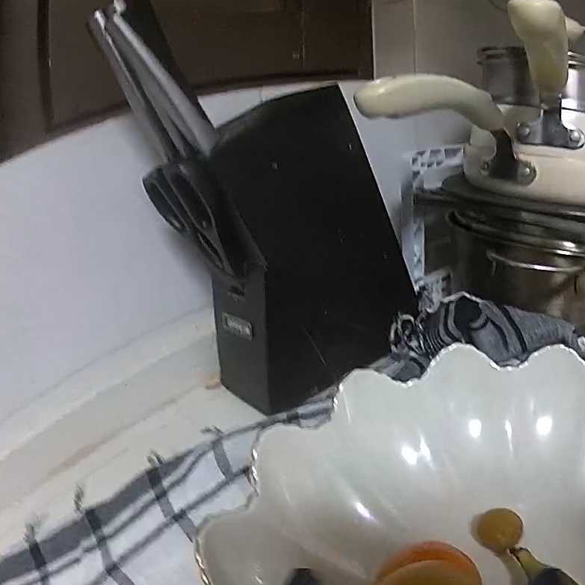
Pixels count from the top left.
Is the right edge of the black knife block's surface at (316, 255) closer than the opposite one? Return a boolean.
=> false
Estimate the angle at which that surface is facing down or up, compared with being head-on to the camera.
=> 11 degrees down
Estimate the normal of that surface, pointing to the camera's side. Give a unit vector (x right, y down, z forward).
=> x=0.55, y=0.21, z=-0.81
